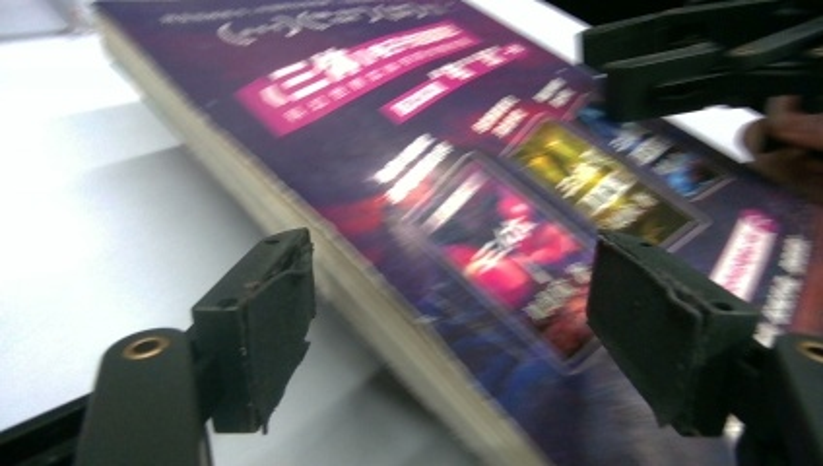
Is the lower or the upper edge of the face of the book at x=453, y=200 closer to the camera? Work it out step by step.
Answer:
Normal (right, down, forward): [0.20, -0.63, -0.75]
Result: The lower edge
